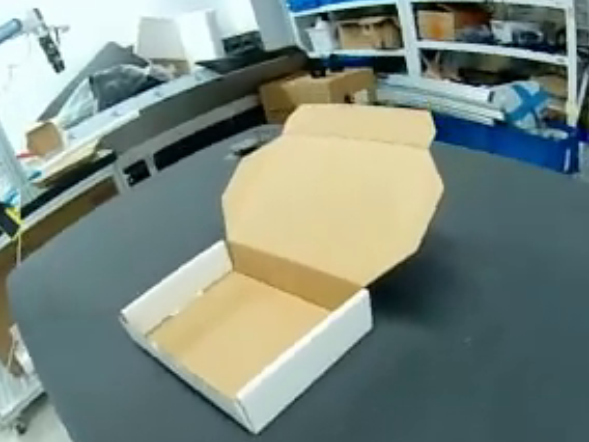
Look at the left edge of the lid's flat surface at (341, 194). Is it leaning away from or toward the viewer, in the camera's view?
away
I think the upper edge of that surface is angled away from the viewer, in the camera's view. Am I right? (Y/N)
Y
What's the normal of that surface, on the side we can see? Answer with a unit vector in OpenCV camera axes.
x=-0.57, y=-0.43, z=-0.70
